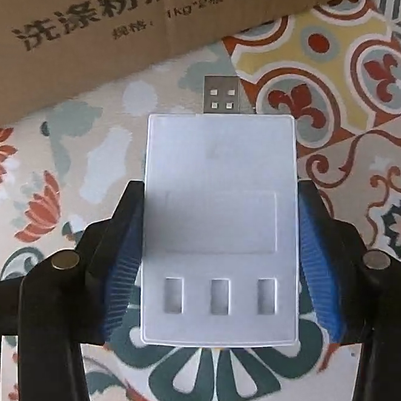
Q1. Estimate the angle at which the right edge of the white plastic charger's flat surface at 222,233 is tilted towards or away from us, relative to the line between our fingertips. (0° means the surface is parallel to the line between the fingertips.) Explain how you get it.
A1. Normal (right, down, forward): (-0.03, -0.11, -0.99)
Line between the fingertips: (1.00, 0.01, -0.04)
Result: 0 deg

